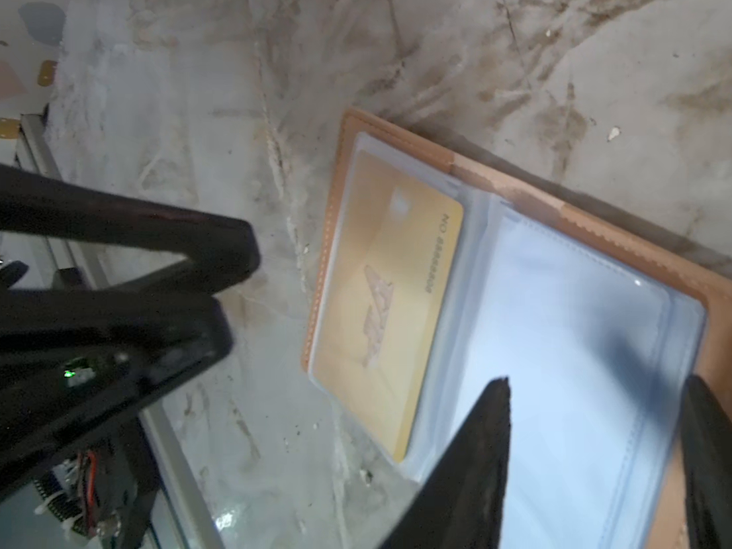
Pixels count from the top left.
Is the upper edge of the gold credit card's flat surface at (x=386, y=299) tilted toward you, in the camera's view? Yes
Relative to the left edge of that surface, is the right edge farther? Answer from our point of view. No
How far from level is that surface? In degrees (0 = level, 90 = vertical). 1 degree
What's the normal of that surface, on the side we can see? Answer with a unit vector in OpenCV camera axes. x=-0.83, y=0.15, z=-0.54
